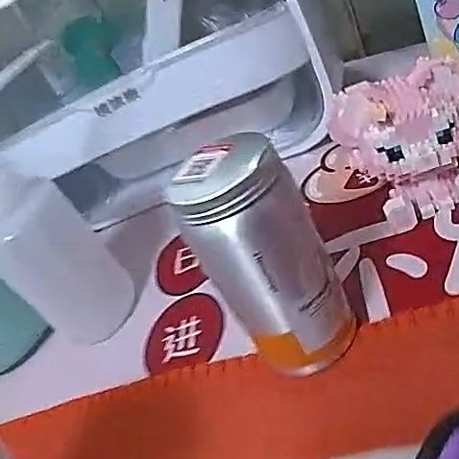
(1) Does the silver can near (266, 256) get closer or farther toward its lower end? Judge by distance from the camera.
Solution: Farther
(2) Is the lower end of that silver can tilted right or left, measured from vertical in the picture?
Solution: Right
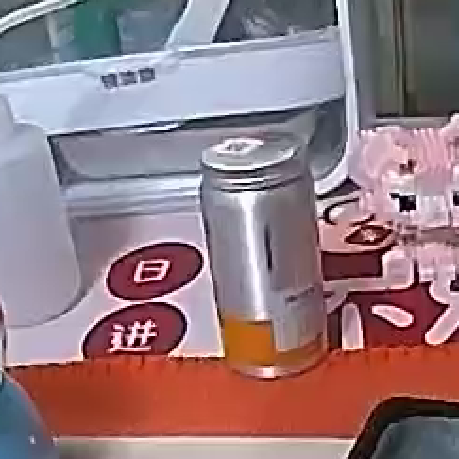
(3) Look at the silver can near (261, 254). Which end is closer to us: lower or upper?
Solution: The upper end
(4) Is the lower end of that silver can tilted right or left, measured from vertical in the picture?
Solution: Right
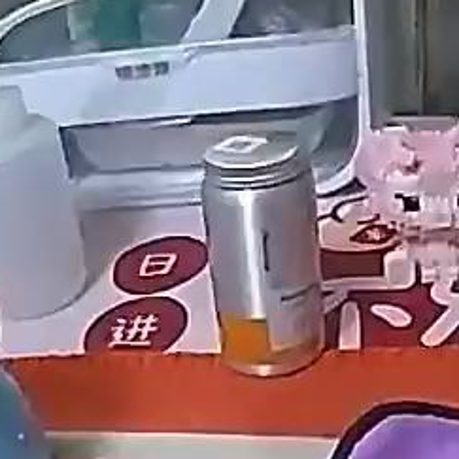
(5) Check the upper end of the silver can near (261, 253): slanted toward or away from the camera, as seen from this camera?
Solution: Toward
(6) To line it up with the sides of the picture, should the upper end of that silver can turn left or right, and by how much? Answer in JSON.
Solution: {"turn": "right", "degrees": 5}
